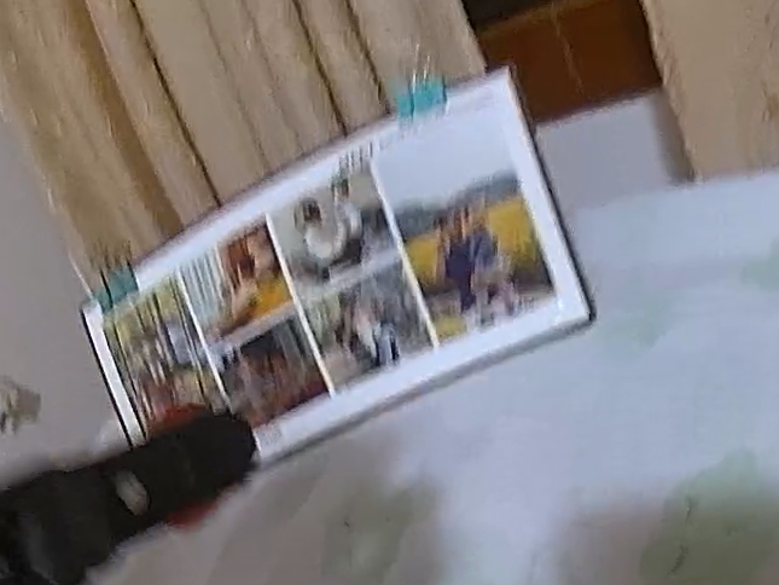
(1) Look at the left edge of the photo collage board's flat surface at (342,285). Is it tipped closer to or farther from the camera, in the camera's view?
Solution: farther from the camera
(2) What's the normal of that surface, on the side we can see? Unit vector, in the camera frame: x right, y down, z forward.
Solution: (-0.28, 0.08, -0.96)
